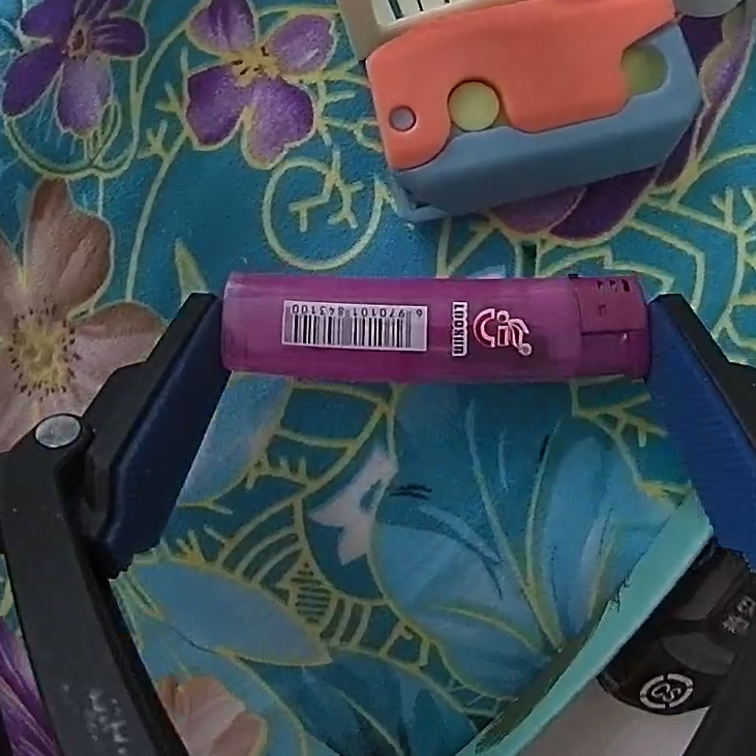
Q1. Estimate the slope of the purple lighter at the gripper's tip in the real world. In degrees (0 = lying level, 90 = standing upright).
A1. 1 degree

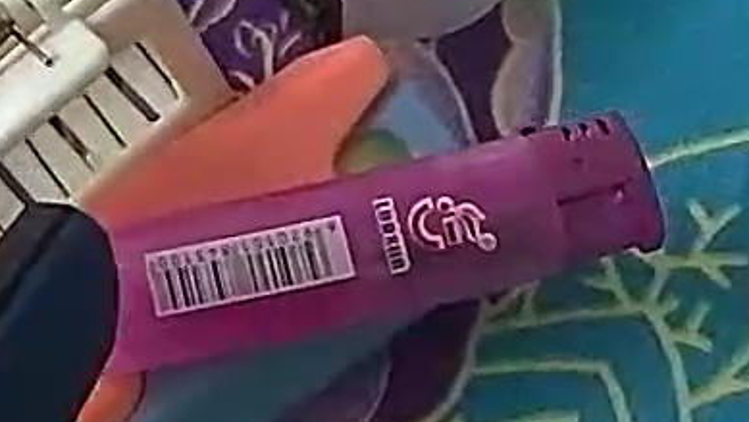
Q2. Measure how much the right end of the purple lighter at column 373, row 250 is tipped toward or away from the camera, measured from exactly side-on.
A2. Away by 3 degrees

